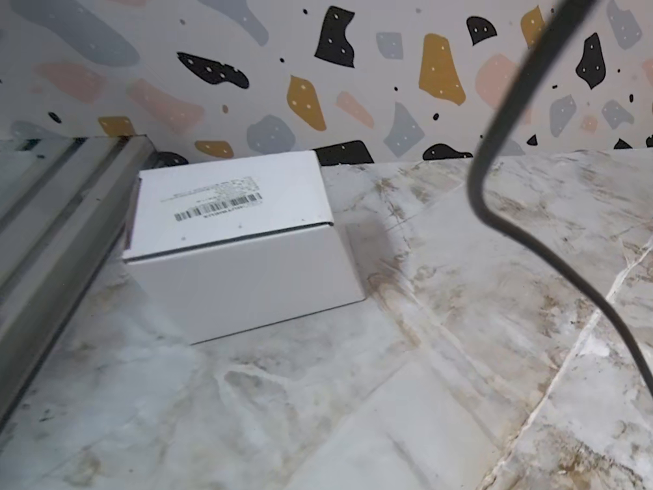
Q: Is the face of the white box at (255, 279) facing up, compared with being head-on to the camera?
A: No.
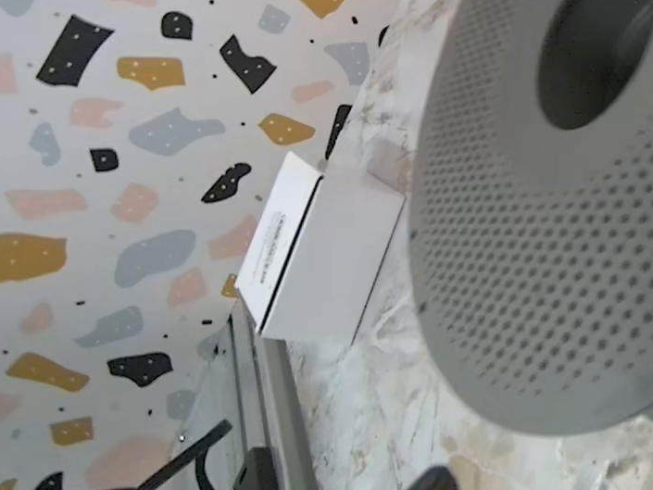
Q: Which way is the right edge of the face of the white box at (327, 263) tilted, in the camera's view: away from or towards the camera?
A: Away.
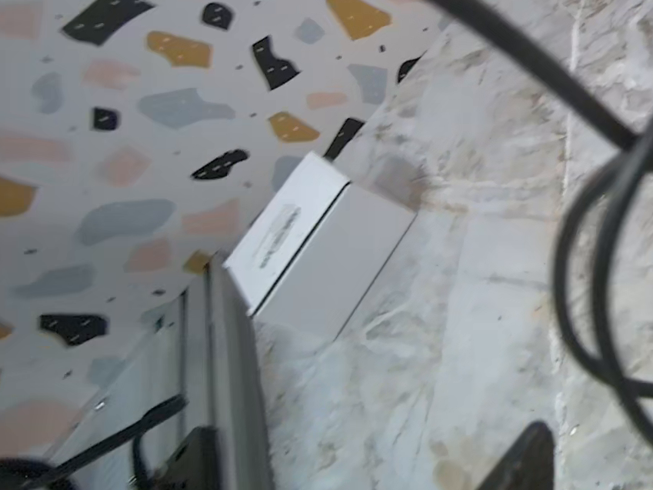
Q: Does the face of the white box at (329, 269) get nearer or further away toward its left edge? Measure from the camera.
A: Nearer.
